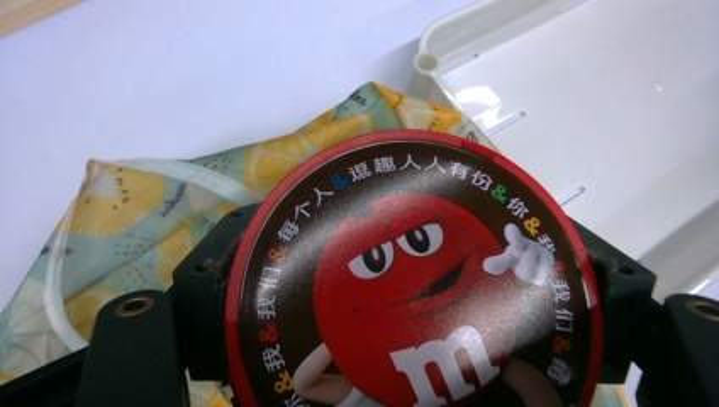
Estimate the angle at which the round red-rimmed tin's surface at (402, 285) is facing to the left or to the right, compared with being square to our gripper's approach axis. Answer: 3° right
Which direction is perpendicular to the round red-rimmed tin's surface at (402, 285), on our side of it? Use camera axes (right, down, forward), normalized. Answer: x=0.05, y=-0.17, z=-0.98
